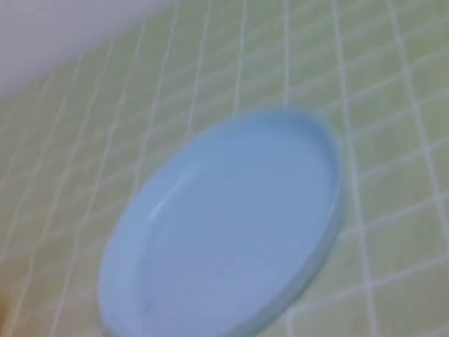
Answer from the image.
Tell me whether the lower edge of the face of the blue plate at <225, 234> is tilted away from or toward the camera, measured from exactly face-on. Toward
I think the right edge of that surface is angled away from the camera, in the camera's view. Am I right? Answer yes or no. No
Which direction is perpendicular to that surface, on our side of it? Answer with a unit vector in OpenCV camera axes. [-0.56, -0.63, -0.54]
